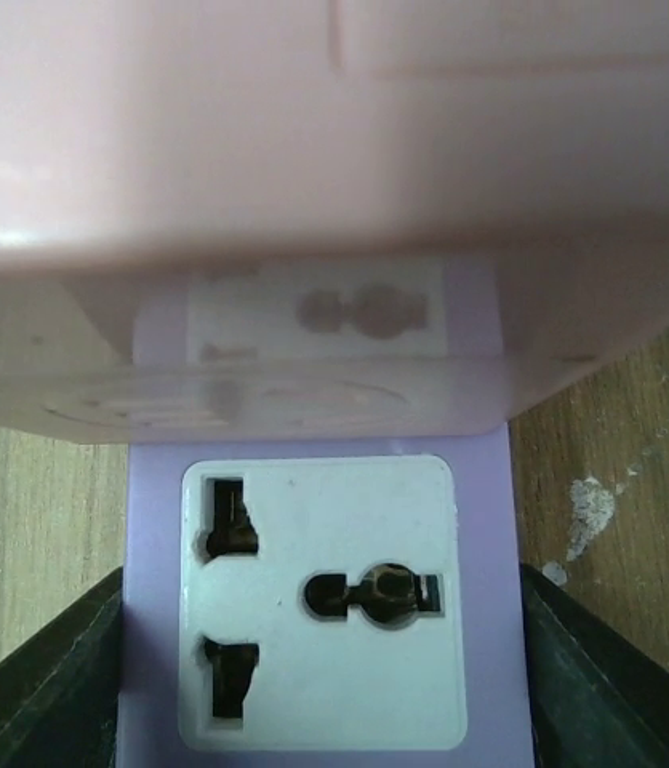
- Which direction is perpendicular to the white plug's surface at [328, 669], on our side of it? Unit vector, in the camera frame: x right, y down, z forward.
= (-0.04, -0.25, -0.97)
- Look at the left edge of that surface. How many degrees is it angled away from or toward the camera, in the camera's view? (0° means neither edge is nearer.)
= 3 deg away from the camera
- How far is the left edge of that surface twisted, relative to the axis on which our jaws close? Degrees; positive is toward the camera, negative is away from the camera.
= -3
